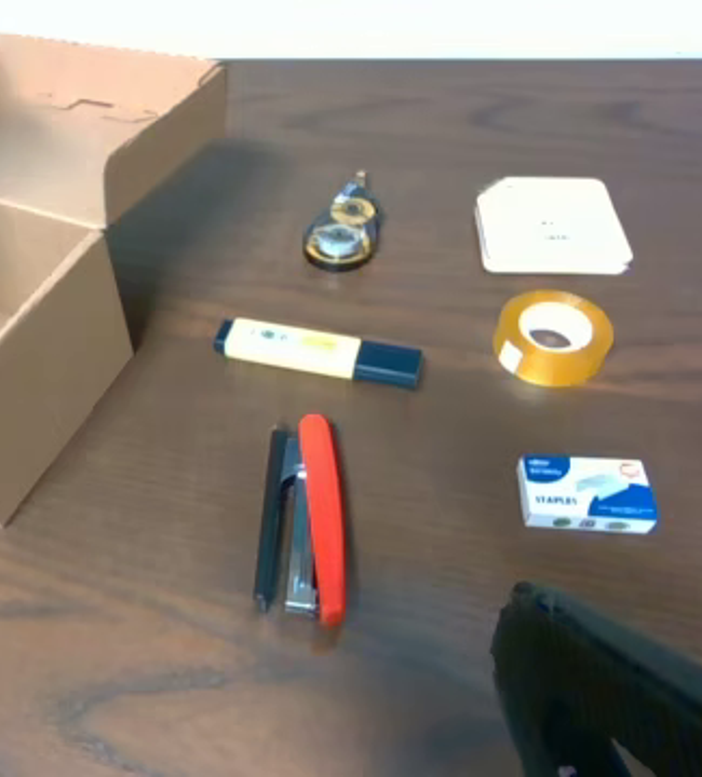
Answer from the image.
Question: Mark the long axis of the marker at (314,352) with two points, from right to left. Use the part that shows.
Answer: (419,370) and (216,335)

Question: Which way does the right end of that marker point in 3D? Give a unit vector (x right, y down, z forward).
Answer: (0.97, 0.19, -0.12)

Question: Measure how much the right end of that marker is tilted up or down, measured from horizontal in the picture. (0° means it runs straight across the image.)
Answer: down by 10 degrees

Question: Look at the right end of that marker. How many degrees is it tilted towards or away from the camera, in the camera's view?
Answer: towards the camera by 10 degrees

